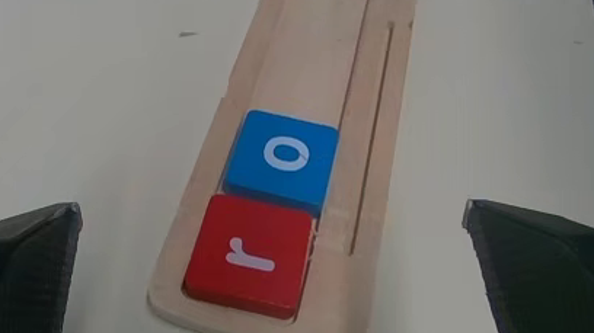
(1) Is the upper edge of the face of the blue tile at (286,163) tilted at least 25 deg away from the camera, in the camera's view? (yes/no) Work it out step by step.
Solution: Normal (right, down, forward): x=0.12, y=-0.58, z=-0.80
Result: yes
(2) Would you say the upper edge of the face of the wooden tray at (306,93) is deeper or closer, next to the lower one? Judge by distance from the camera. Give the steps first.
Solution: Normal (right, down, forward): x=0.11, y=-0.60, z=-0.79
Result: deeper
